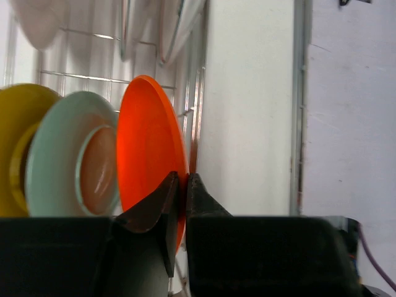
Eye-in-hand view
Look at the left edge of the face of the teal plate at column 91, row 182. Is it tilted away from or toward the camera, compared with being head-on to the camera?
Toward.
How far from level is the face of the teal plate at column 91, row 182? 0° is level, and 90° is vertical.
52°.
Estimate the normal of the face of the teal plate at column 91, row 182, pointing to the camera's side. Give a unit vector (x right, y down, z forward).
(0.91, 0.01, -0.41)
